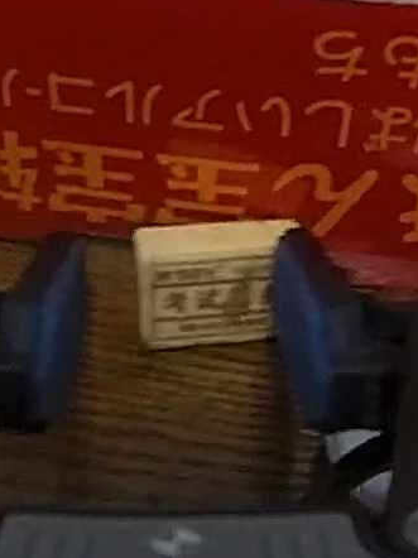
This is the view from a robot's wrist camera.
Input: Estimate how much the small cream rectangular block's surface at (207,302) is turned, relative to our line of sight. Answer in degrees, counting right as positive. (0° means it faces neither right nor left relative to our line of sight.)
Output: 7
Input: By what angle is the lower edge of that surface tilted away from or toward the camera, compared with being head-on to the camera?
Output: 42° away from the camera
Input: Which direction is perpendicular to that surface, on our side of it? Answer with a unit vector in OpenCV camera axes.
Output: x=0.09, y=0.65, z=-0.76
